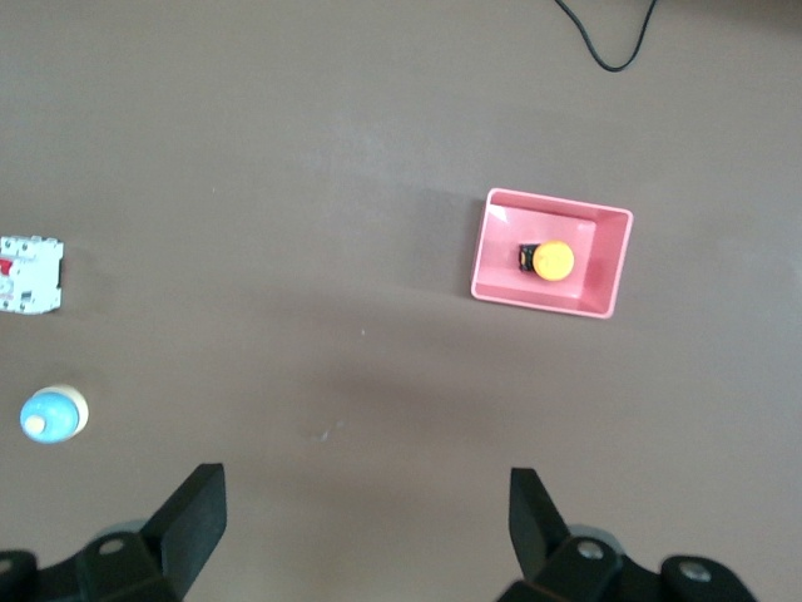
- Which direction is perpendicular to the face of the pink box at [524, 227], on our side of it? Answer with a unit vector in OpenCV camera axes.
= x=-0.01, y=0.14, z=-0.99
